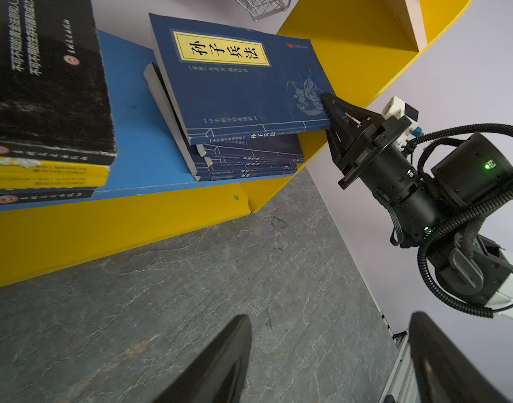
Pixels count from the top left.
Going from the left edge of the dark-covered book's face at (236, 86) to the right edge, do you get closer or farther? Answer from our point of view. farther
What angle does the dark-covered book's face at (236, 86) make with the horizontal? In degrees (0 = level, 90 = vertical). 28 degrees
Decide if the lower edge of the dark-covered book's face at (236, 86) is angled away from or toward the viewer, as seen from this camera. toward
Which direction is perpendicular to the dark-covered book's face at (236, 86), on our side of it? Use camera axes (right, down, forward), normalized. (0.20, -0.31, -0.93)
